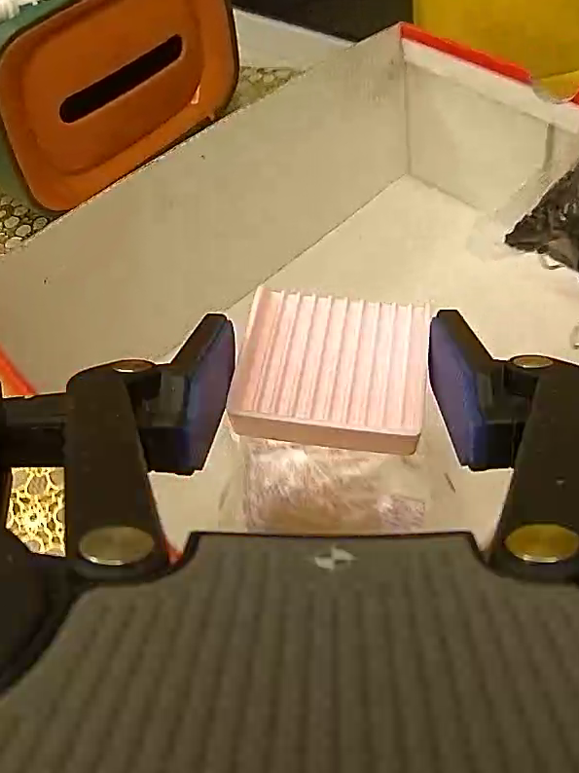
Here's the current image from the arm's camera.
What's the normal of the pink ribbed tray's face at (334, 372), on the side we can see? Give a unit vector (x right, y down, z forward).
[-0.08, -0.51, -0.86]
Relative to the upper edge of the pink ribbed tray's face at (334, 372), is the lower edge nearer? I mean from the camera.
Yes.
